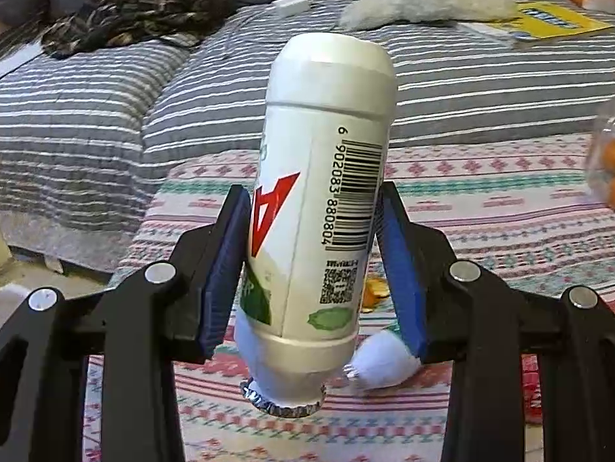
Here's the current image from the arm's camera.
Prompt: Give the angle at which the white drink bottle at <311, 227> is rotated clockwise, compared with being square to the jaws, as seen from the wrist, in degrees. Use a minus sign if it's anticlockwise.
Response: 7

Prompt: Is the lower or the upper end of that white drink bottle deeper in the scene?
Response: The lower end.

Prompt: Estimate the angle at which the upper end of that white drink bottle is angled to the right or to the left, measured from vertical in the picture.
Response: To the right by 7 degrees.

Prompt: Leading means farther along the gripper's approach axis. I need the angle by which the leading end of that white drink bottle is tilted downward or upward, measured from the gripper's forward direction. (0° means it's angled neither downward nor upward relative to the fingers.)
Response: Upward by 72 degrees.

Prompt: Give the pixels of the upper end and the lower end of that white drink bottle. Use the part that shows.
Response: <334, 32> and <286, 418>

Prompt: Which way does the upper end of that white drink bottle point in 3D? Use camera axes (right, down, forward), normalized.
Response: x=0.12, y=-0.96, z=-0.27

